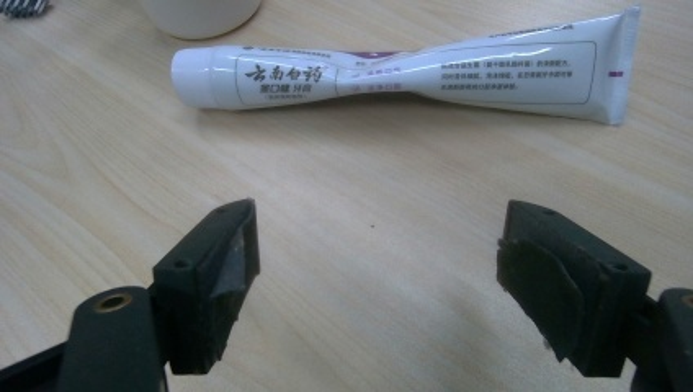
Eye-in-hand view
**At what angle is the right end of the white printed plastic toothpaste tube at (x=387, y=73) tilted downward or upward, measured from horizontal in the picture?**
upward by 2 degrees

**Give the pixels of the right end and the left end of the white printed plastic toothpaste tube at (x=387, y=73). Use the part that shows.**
(x=634, y=66) and (x=172, y=81)

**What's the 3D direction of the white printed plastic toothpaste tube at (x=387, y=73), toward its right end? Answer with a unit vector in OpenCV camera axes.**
[1.00, 0.00, -0.09]

